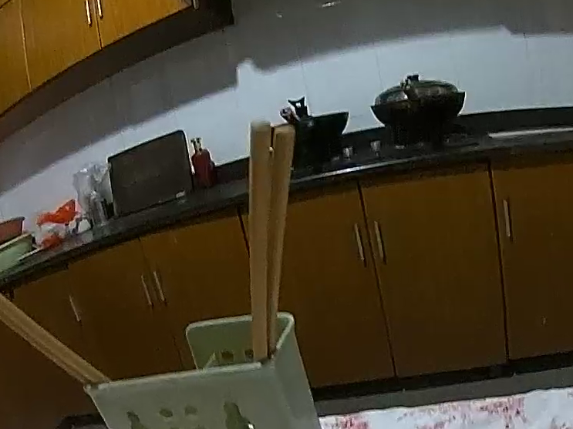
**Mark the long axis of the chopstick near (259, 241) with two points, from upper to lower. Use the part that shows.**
(263, 121) and (261, 361)

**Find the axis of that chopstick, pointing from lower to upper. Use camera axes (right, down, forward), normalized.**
(0.04, -0.85, -0.52)

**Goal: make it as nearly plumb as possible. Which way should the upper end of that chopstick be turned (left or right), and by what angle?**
Turn it left by 13 deg

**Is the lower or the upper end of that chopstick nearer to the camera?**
The upper end

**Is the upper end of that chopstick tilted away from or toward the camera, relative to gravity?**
Toward the camera

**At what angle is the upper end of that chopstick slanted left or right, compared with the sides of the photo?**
Right by 1 deg

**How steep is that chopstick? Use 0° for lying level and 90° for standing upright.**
62 deg

